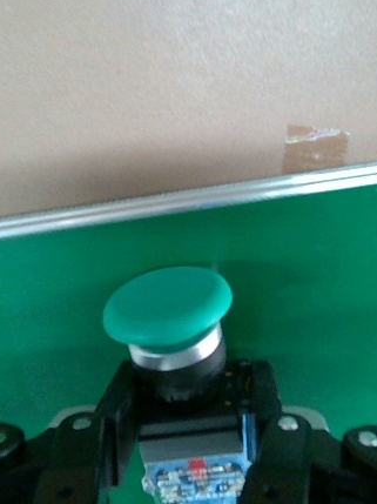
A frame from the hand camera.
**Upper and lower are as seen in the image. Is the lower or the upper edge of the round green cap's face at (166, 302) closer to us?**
Lower.

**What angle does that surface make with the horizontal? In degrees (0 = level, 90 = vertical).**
77 degrees.

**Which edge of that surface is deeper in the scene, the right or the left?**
Left.

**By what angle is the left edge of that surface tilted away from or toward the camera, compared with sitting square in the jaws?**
Away by 5 degrees.

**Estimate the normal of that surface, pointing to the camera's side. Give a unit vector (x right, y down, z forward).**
[-0.13, -0.84, -0.52]

